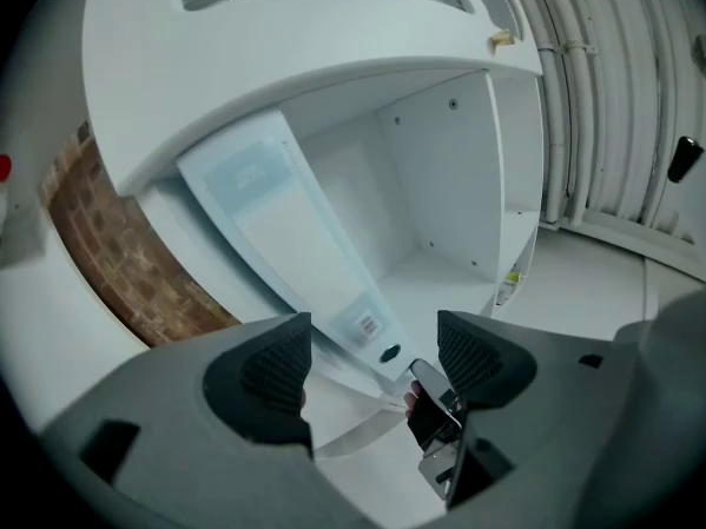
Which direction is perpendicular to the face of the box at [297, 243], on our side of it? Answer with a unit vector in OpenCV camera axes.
[0.49, 0.36, -0.80]
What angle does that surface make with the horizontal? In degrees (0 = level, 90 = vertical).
85°
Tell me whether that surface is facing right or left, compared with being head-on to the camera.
right
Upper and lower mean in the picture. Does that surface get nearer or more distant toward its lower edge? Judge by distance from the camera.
more distant
